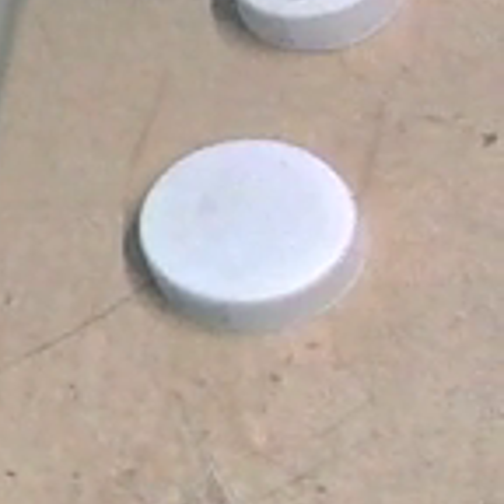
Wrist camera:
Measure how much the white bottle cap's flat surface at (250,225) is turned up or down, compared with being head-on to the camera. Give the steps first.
Normal (right, down, forward): x=-0.19, y=-0.45, z=-0.87
Result: 28° up
